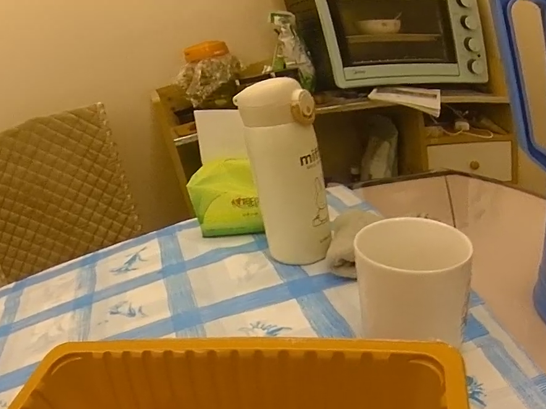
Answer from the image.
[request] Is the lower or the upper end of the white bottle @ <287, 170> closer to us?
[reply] upper
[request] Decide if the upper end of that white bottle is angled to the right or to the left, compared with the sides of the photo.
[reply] left
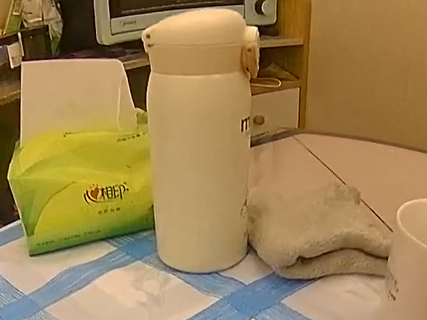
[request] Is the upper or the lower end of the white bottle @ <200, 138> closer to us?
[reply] upper
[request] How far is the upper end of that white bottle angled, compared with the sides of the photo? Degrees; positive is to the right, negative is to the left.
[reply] 0
